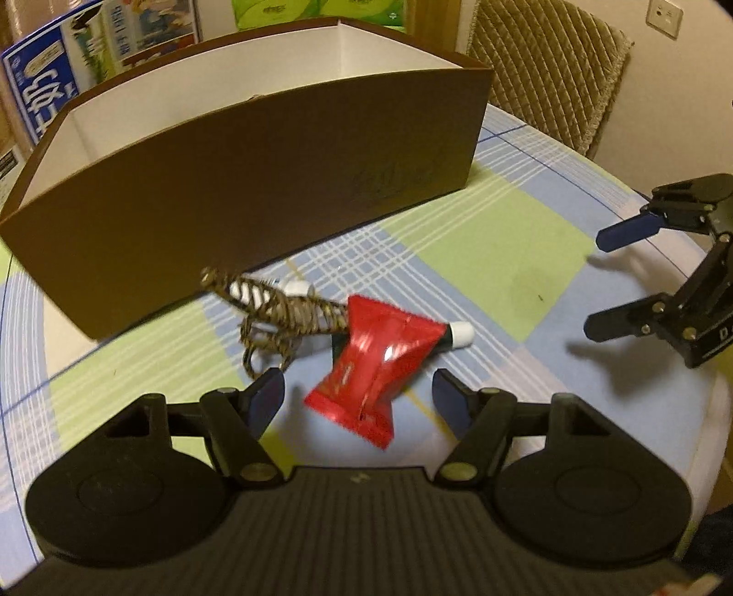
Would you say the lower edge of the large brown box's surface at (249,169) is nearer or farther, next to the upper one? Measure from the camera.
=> farther
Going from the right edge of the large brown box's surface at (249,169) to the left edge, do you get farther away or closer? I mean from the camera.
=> closer
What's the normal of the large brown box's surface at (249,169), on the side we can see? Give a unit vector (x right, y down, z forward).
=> (0.51, 0.72, -0.47)
